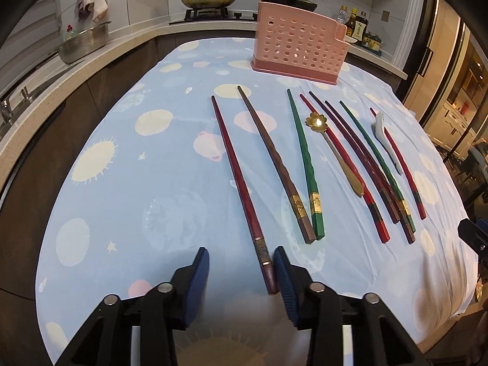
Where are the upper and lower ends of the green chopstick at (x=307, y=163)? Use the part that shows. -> (x=287, y=89) and (x=319, y=239)
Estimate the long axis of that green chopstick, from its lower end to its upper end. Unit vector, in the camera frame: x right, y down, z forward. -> (0.06, -0.79, 0.61)
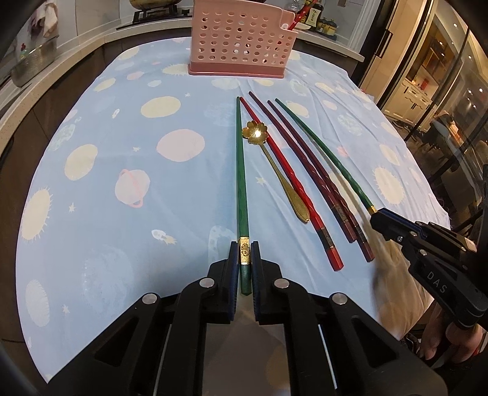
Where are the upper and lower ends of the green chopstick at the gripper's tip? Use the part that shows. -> (x=237, y=96) and (x=246, y=295)
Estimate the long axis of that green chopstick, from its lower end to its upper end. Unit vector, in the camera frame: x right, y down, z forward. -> (-0.04, -0.85, 0.53)
